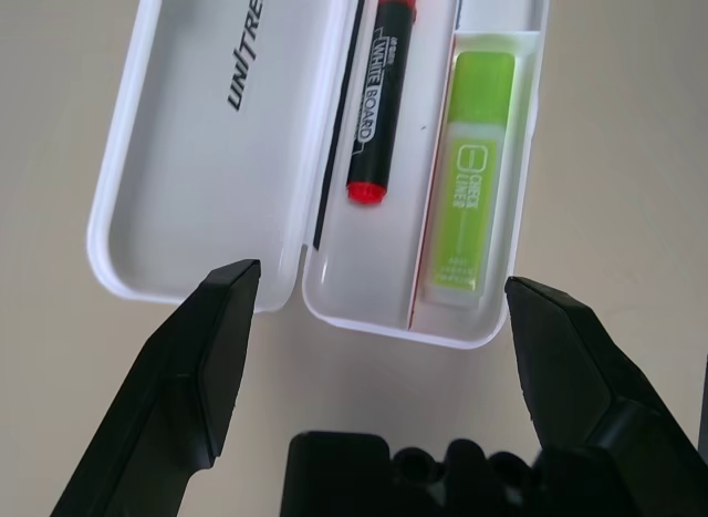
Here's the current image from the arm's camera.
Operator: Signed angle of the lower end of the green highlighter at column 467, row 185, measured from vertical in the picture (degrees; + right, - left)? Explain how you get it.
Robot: Ends: lower column 454, row 305; upper column 480, row 51
Result: -6
